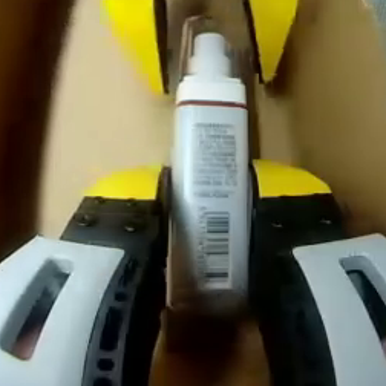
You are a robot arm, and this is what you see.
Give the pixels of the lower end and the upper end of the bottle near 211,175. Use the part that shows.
206,314 and 215,33

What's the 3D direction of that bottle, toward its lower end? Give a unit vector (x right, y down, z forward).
[-0.05, 0.99, -0.11]

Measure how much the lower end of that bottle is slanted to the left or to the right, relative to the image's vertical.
Left by 2 degrees

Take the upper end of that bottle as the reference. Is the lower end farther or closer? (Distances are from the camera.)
Closer

